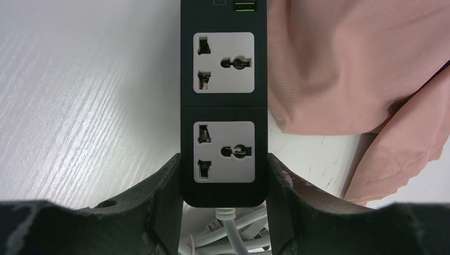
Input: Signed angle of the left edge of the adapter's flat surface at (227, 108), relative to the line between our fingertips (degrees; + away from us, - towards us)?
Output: 1
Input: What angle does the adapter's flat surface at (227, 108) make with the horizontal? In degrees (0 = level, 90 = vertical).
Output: 24 degrees
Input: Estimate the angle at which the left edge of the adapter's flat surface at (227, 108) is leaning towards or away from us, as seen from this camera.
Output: 1 degree away
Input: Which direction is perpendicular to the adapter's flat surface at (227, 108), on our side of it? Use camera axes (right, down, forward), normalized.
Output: (-0.04, 0.03, -1.00)
